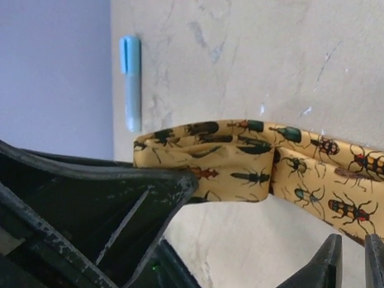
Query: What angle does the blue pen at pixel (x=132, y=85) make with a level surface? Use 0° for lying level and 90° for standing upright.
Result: 3°.
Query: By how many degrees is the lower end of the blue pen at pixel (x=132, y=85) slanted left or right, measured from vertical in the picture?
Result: 3° right.
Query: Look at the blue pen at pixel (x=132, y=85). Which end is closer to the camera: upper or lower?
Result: Upper.
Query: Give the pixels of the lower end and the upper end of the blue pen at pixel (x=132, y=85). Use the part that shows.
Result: (x=135, y=132) and (x=129, y=35)
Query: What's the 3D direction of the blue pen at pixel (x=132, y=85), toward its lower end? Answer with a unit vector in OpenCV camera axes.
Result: [-0.04, 0.93, 0.36]
